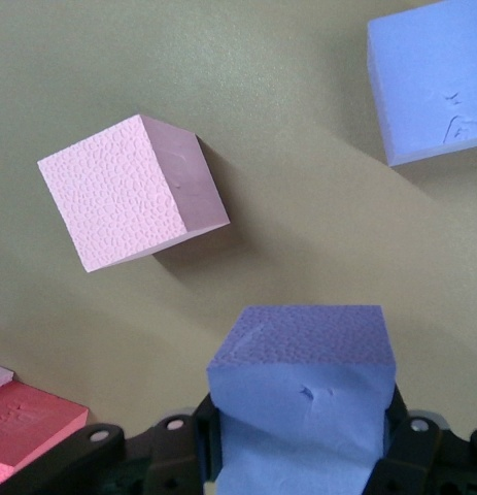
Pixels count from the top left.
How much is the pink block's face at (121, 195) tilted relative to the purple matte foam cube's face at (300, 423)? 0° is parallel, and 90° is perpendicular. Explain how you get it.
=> Normal (right, down, forward): (-0.32, 0.12, -0.94)
Other normal: (-0.27, 0.16, -0.95)
Result: 4°
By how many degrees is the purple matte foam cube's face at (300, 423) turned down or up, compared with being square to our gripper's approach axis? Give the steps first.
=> Normal (right, down, forward): (-0.27, 0.16, -0.95)
Fingers: (0.23, -0.08, 0.97)
Result: 5° down
